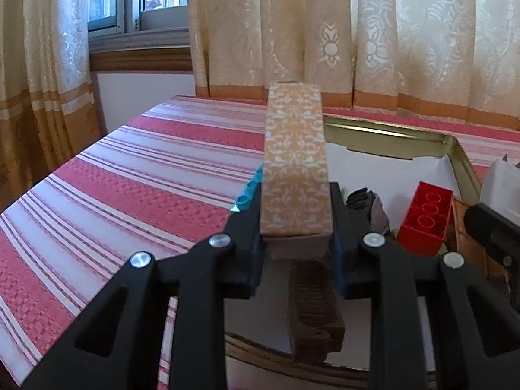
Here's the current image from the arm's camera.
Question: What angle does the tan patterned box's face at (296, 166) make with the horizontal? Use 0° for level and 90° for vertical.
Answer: 27 deg

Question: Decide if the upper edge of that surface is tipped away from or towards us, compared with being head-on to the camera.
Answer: Away

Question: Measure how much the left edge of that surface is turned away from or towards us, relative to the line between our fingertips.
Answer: 1 deg towards

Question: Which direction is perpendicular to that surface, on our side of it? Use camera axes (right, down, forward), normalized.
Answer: x=-0.09, y=-0.41, z=-0.91

